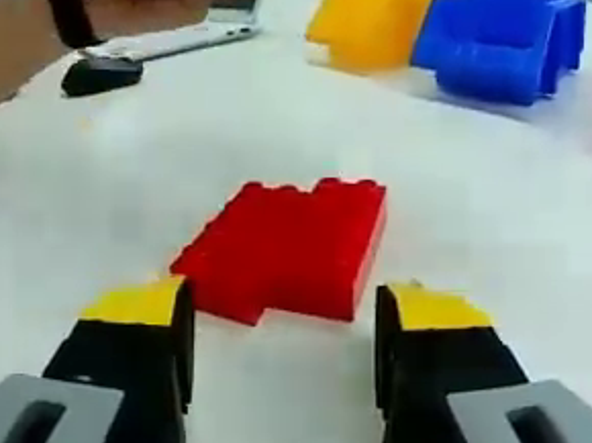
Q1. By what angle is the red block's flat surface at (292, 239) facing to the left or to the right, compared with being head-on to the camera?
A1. left by 11 degrees

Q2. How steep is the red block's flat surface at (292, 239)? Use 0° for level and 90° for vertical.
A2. 4 degrees

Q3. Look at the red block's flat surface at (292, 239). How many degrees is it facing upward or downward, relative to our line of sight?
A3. up by 49 degrees

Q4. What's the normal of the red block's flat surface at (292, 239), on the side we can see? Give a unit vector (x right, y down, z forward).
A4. x=-0.12, y=-0.78, z=-0.62

